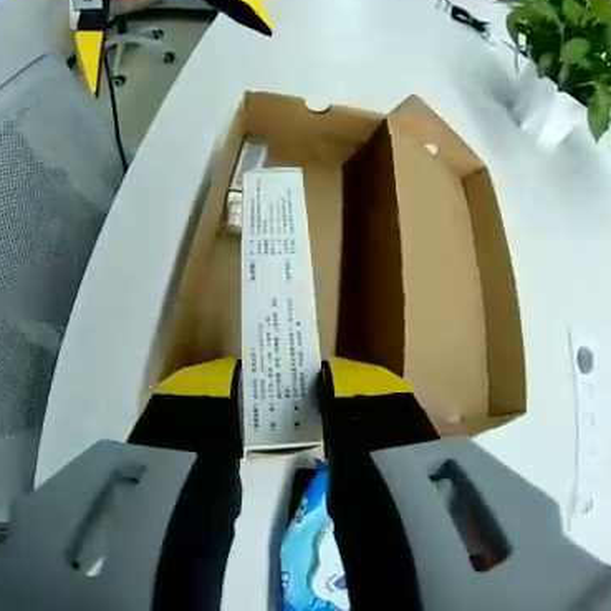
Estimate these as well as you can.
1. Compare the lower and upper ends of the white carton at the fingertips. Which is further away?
the upper end
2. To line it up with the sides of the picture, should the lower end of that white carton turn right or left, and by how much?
turn it left by 2°
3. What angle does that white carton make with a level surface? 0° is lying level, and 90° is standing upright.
0°
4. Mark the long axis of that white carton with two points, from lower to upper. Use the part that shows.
column 282, row 450 and column 273, row 168
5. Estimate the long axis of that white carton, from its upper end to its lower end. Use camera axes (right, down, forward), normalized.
(0.06, 0.94, -0.33)
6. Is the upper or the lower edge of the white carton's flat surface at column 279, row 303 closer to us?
the lower edge
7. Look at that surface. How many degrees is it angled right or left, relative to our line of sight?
right by 1°
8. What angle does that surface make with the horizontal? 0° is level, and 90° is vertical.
5°
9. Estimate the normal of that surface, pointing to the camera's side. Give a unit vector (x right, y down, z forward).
(0.09, -0.33, -0.94)
